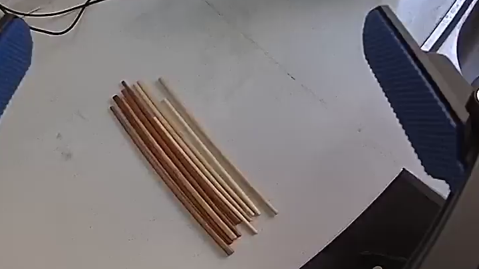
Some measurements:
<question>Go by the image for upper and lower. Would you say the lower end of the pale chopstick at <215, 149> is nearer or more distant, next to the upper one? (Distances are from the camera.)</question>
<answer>nearer</answer>
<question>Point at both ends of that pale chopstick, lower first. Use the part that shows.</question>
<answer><275, 214> and <158, 80></answer>
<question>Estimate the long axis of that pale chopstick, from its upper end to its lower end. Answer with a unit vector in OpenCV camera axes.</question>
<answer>[0.62, 0.71, -0.33]</answer>
